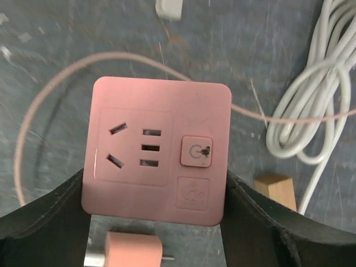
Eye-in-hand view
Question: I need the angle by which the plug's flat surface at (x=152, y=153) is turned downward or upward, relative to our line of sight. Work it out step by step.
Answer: Normal (right, down, forward): x=-0.01, y=-0.09, z=-1.00
Result: Up by 1 degree

